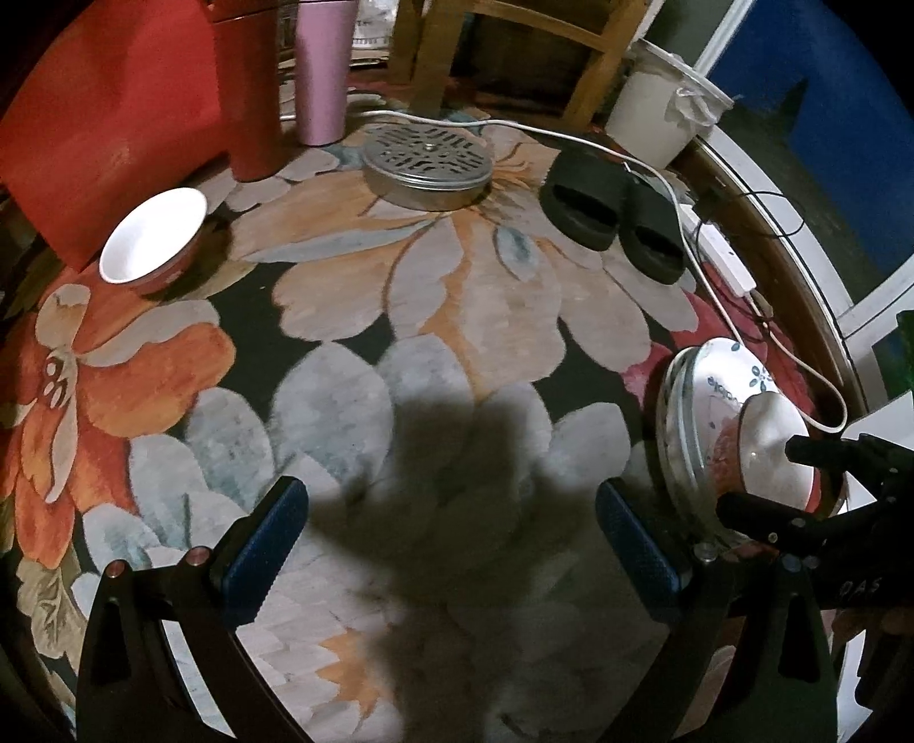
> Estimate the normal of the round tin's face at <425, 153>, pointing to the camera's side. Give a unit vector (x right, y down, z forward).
x=0.22, y=-0.44, z=-0.87
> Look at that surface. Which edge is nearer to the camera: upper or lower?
the lower edge
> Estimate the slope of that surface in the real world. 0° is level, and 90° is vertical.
2°
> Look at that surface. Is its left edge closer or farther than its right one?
closer
